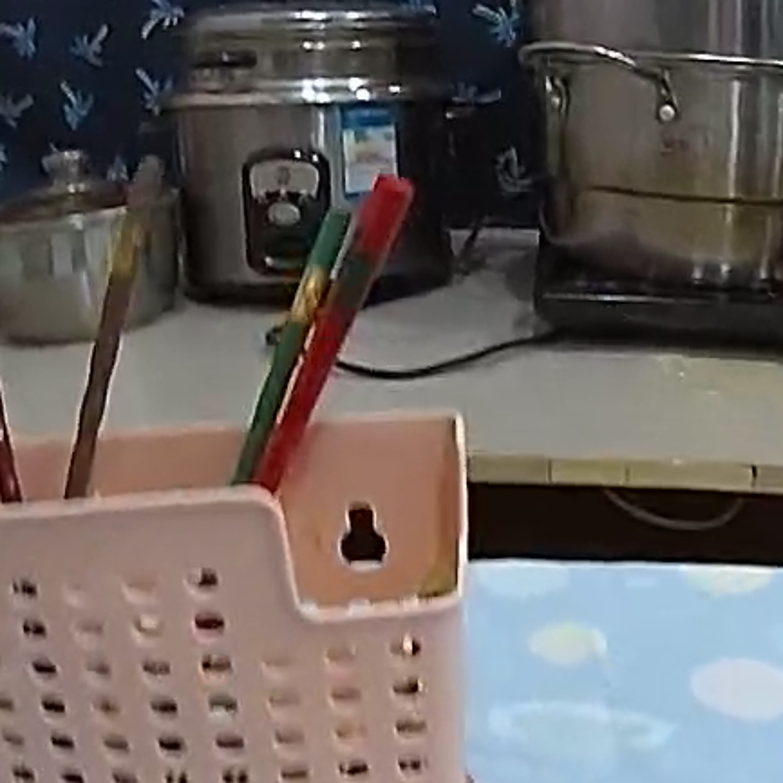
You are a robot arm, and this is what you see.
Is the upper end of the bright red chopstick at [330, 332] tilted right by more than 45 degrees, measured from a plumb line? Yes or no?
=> No.
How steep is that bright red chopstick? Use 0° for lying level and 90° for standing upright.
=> 63 degrees.
